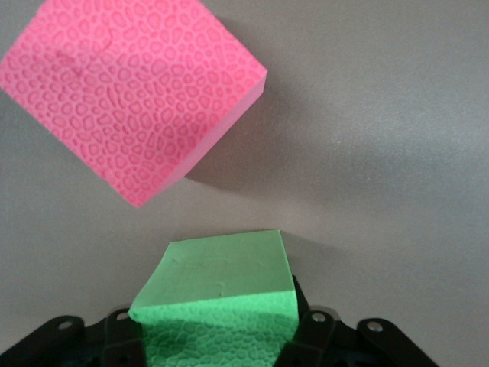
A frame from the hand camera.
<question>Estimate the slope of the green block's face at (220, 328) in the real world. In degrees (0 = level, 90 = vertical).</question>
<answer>3 deg.</answer>
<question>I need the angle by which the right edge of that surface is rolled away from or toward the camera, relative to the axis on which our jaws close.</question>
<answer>1 deg away.</answer>
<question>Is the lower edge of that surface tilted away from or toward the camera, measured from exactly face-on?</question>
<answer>Away.</answer>
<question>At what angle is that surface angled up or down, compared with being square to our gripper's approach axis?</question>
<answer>4 deg down.</answer>
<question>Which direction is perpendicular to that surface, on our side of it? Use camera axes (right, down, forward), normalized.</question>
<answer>(0.00, 0.15, -0.99)</answer>
